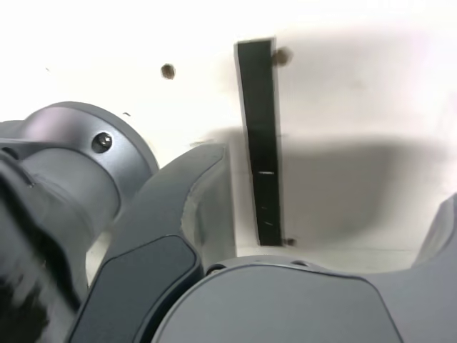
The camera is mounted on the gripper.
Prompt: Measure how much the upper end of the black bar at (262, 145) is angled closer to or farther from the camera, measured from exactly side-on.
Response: 30 degrees closer.

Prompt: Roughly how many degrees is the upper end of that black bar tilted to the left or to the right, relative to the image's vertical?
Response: 5 degrees left.

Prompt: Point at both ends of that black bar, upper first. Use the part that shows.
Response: (253, 40) and (271, 245)

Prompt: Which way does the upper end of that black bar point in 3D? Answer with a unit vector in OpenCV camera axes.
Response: [-0.14, -0.85, -0.51]

